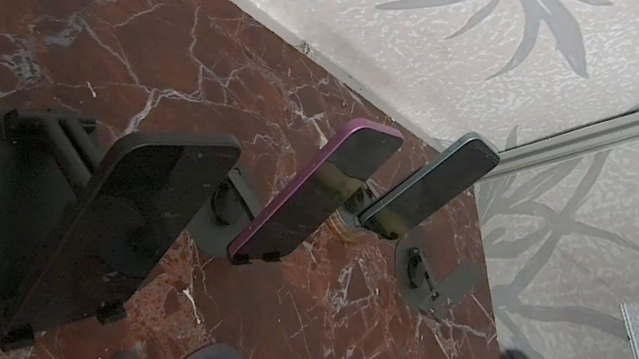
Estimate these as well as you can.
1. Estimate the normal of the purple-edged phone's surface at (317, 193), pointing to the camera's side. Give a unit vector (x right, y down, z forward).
[0.45, 0.79, -0.42]
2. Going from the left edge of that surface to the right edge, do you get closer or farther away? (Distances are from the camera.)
Farther away
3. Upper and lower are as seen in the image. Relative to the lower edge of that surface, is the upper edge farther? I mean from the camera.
No
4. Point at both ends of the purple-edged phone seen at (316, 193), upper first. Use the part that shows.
(389, 119) and (239, 271)
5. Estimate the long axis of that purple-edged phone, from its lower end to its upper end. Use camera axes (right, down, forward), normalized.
[0.65, -0.62, -0.45]
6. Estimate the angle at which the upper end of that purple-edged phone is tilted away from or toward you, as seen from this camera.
Toward me by 29°
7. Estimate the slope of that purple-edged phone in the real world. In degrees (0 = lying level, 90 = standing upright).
66°
